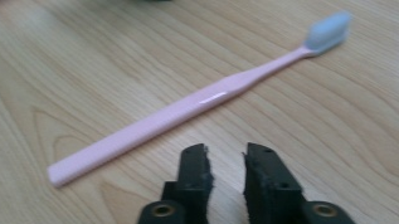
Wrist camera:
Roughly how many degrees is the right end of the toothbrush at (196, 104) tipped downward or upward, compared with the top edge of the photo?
up by 27°
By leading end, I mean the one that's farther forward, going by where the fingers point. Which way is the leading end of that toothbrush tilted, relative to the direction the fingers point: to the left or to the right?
right
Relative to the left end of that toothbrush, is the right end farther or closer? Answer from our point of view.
farther
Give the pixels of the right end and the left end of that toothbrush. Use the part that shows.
(353, 25) and (48, 178)
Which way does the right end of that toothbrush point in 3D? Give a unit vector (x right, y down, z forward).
x=0.87, y=-0.44, z=0.21
